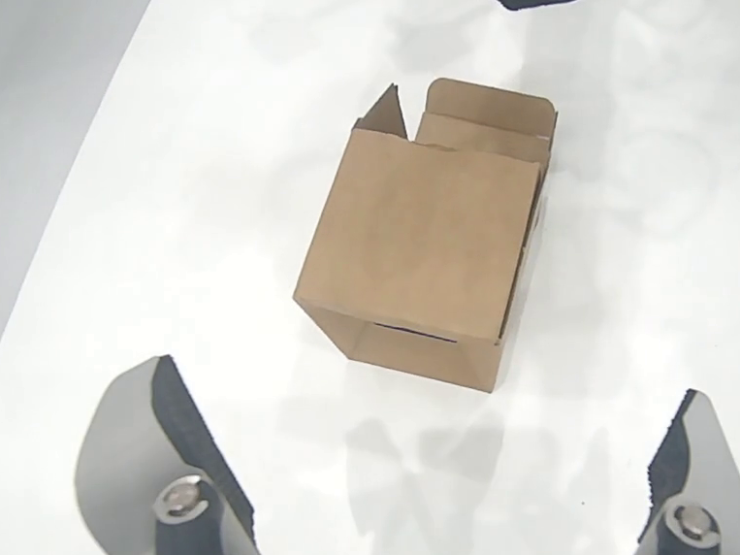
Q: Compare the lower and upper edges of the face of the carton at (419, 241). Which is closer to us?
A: the lower edge
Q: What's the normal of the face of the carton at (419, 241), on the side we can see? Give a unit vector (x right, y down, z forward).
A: (-0.19, -0.42, -0.89)
